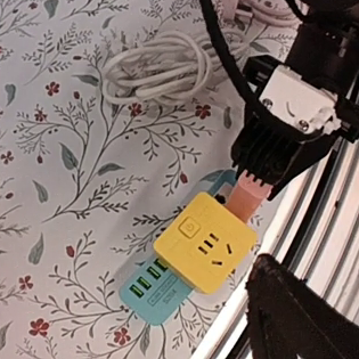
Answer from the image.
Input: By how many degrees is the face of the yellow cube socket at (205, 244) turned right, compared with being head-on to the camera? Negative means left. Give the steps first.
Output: Normal (right, down, forward): [0.05, -0.26, -0.96]
Result: 7
